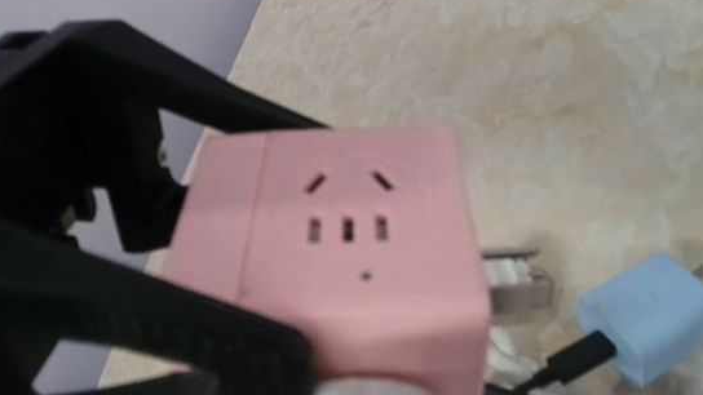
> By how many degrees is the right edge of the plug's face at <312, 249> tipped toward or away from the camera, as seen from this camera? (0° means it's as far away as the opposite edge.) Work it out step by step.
Normal (right, down, forward): x=-0.04, y=-0.76, z=-0.65
Result: 6 deg toward
